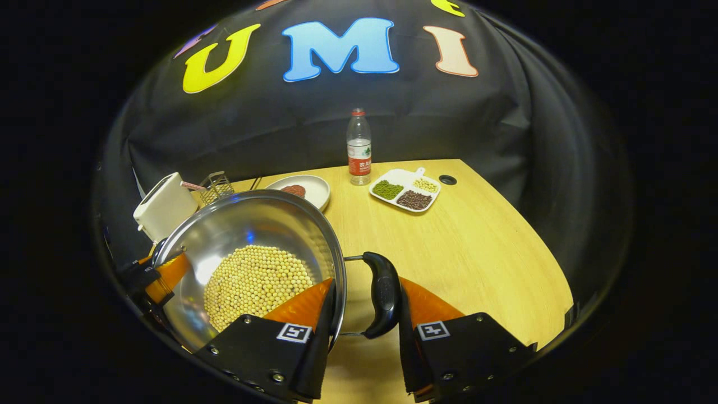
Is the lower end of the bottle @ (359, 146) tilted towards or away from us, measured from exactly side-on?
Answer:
away
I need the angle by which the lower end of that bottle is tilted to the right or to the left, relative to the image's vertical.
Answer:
right by 2 degrees
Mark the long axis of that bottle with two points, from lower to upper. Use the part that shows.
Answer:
(360, 184) and (357, 108)
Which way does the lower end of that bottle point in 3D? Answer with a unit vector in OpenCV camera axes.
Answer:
(0.03, 0.87, 0.49)
